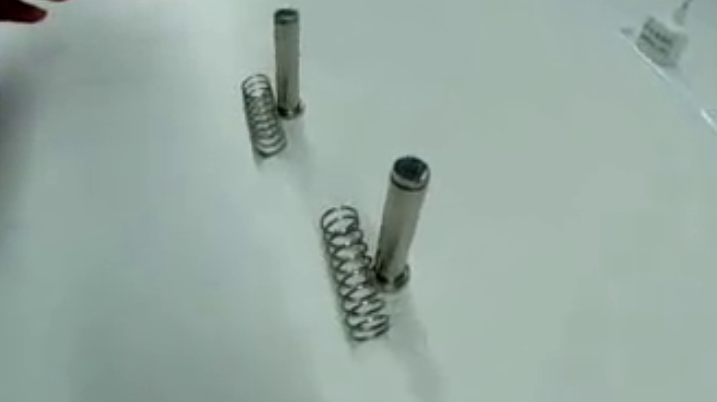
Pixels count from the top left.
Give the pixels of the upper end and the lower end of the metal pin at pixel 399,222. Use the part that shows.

413,156 and 385,288

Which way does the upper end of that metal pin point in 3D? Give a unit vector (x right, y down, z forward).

x=0.06, y=-0.66, z=-0.75

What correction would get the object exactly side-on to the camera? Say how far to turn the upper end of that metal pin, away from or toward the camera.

turn it away from the camera by 52°

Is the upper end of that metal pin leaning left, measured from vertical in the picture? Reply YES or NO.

NO

